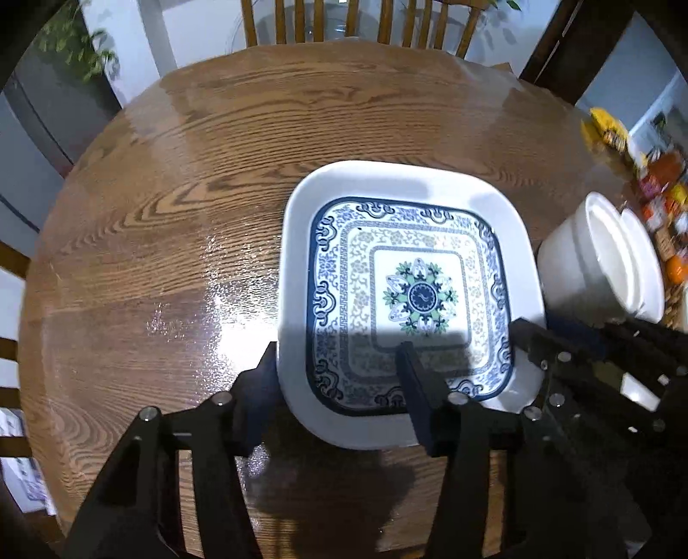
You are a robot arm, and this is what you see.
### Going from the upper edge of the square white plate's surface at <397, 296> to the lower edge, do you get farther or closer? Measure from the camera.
Closer

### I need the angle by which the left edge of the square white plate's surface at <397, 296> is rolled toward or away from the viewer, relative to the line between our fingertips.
Toward by 6 degrees

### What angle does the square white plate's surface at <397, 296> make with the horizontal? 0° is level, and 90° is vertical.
2 degrees

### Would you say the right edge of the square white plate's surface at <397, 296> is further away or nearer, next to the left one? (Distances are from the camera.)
Further away

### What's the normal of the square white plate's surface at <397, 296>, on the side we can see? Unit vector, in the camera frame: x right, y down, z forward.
[0.11, -0.30, -0.95]

